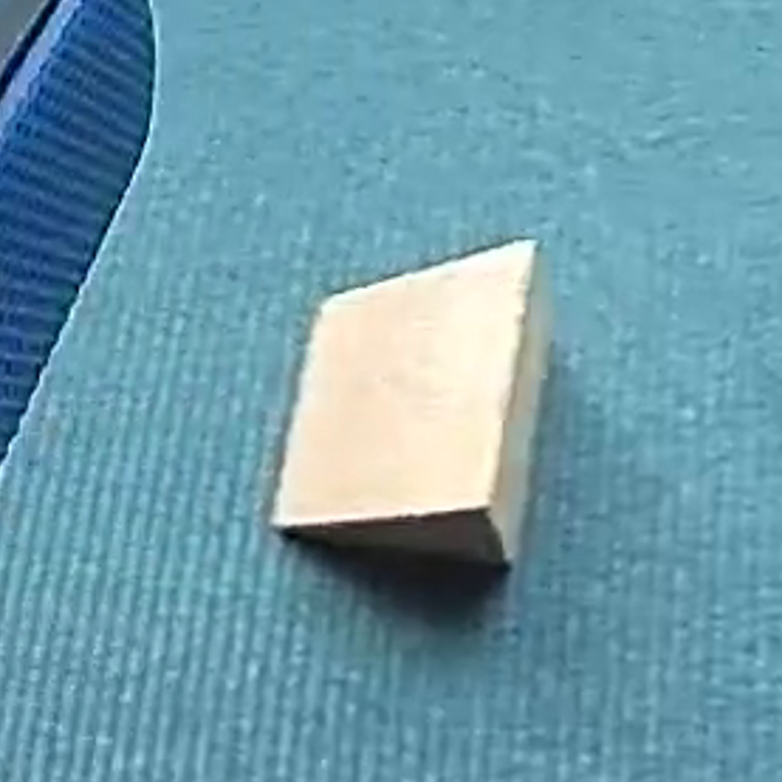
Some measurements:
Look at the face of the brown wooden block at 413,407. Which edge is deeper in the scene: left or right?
Left.

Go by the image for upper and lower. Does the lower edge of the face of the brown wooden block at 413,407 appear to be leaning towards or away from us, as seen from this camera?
Towards.

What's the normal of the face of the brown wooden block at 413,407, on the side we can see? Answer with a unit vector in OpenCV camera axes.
[-0.77, -0.37, -0.52]

